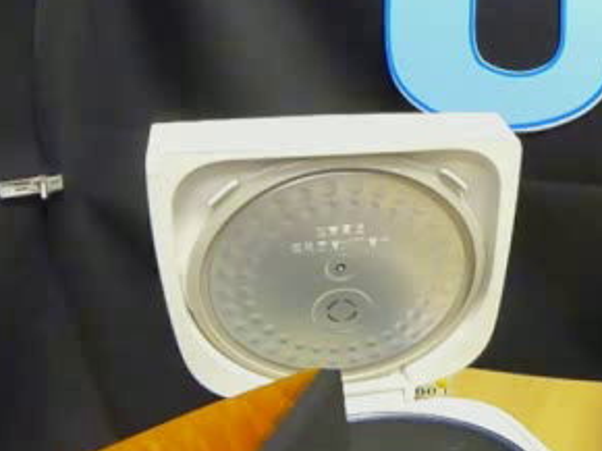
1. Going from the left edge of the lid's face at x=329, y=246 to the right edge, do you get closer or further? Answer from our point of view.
Further.
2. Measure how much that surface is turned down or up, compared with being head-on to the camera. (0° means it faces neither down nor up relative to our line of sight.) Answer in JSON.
{"direction": "down", "degrees": 33}
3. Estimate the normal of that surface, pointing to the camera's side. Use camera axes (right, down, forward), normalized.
(0.15, 0.51, -0.85)
